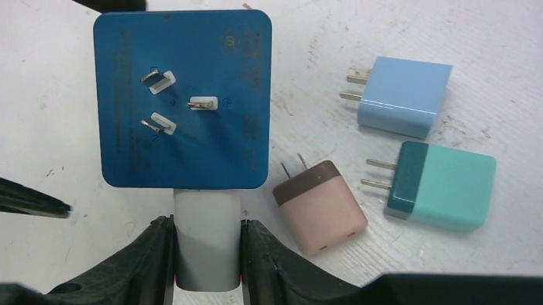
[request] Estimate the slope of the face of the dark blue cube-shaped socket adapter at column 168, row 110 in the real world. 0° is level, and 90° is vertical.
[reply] 33°.
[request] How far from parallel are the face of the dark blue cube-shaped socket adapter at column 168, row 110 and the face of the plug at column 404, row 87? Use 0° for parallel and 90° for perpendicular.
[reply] 34°.
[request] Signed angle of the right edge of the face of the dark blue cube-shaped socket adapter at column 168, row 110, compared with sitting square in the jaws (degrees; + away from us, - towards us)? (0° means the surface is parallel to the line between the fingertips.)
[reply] -4
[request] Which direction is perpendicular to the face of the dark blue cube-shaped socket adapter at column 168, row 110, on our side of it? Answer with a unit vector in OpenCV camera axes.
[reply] (0.11, 0.09, -0.99)
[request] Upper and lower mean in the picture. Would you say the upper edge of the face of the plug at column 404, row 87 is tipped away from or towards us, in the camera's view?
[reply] Away.
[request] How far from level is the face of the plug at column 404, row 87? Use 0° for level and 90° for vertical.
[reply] 1°.
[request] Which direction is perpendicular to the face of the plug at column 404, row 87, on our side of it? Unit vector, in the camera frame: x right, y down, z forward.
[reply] (-0.20, -0.40, -0.89)
